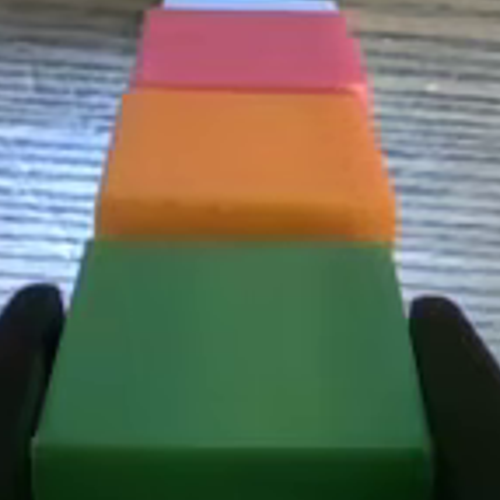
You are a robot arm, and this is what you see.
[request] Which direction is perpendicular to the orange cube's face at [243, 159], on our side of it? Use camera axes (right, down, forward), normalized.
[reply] x=0.03, y=-0.85, z=-0.53
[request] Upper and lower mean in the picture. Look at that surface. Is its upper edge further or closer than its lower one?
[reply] further
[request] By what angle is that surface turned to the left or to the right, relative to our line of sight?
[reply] 3° to the right
